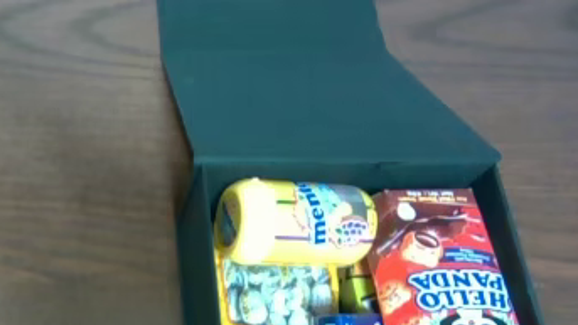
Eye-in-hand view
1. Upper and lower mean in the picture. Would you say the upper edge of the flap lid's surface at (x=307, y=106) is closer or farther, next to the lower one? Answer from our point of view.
Farther.
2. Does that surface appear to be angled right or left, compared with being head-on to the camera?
Right.
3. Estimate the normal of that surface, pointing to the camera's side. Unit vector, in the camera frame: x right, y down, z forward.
(0.23, -0.85, -0.47)
